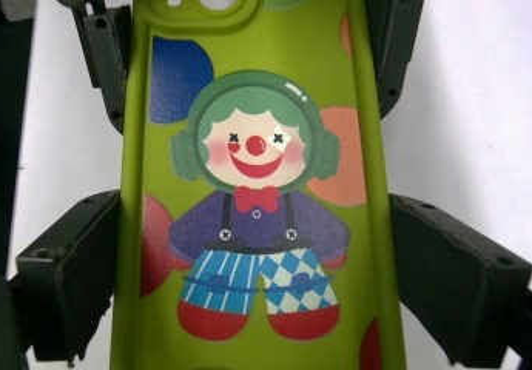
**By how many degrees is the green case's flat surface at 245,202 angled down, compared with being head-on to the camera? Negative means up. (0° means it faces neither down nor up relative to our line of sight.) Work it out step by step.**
Normal (right, down, forward): [0.15, -0.21, -0.97]
Result: -9

